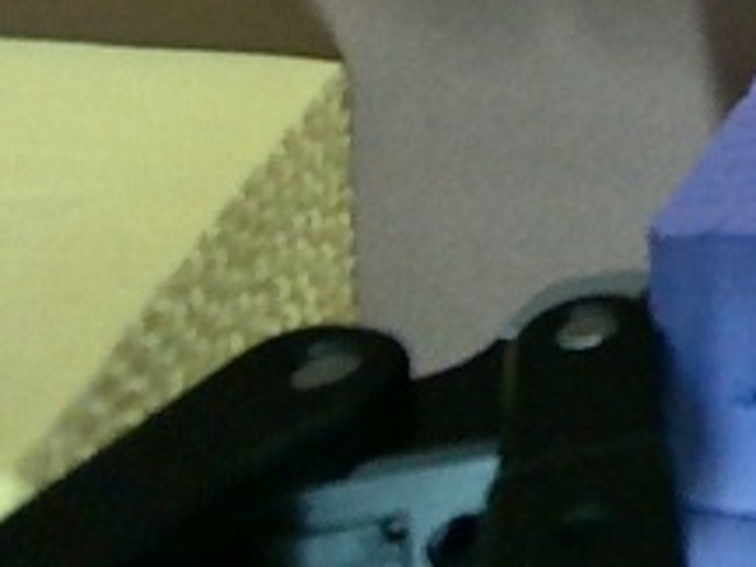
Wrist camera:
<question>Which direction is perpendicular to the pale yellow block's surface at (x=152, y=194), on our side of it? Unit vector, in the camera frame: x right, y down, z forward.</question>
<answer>[-0.09, -0.75, -0.65]</answer>
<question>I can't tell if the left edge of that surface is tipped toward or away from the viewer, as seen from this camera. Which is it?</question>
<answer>away</answer>
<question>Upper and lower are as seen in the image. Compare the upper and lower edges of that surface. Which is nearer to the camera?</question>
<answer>lower</answer>
